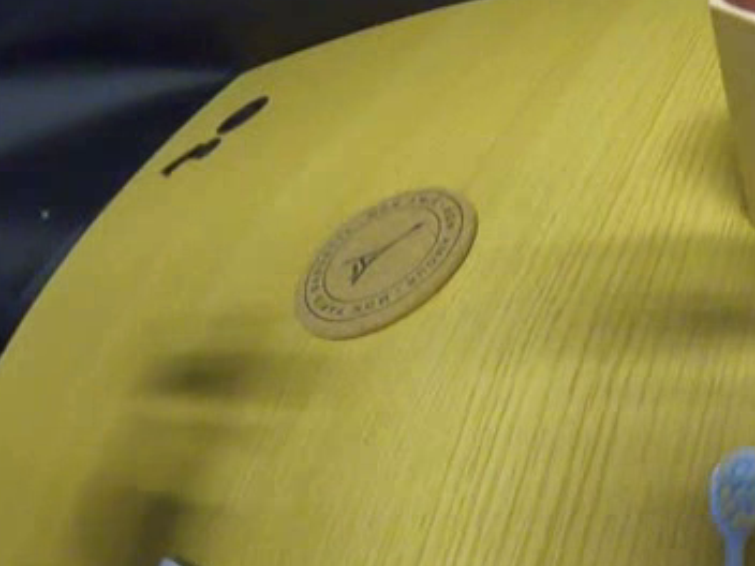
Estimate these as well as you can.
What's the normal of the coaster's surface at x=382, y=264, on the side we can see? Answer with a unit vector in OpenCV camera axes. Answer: [-0.52, -0.62, -0.58]
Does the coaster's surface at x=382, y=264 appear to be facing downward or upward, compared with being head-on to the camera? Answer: Up
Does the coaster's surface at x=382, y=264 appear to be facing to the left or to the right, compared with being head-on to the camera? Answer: Left
